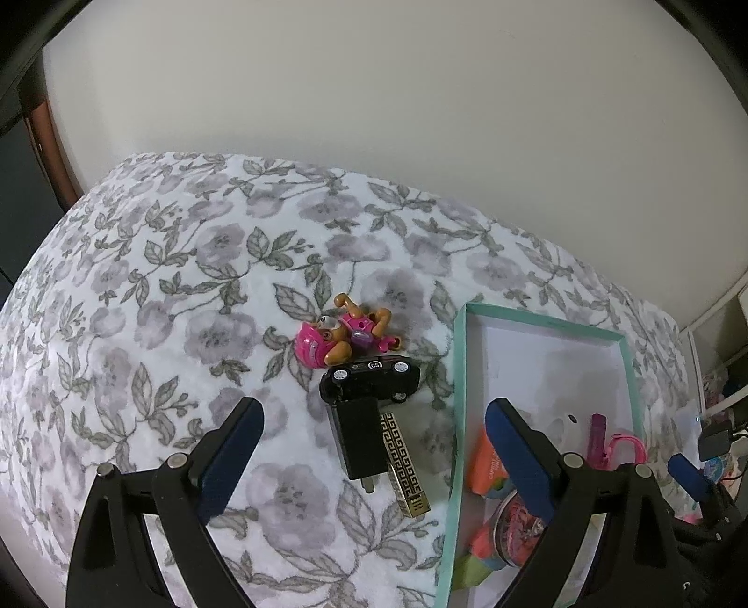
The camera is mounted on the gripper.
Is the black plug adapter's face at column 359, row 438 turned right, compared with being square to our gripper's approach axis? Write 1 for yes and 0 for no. 1
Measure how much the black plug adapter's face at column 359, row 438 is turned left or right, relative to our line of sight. 10° right
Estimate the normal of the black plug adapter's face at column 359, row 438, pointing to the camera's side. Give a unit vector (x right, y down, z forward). x=0.22, y=-0.29, z=-0.93
